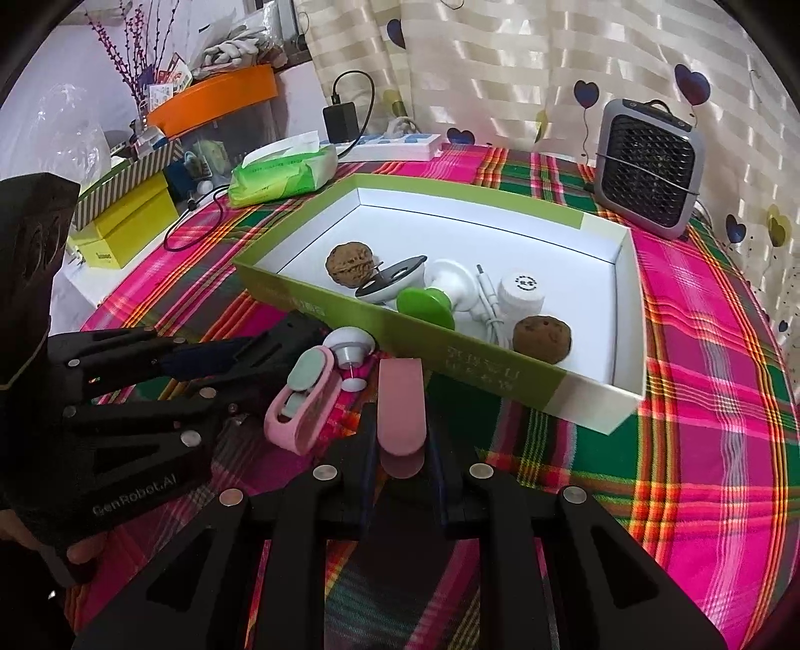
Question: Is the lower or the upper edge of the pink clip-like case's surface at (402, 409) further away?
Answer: upper

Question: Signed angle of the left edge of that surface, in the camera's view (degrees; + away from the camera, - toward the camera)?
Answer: 4

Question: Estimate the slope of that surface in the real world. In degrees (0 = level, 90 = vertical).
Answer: 5 degrees

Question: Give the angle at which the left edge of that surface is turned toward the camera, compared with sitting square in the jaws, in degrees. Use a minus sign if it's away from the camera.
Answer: -5

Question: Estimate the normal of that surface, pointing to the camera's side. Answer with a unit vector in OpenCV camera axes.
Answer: [-0.07, -0.73, -0.67]

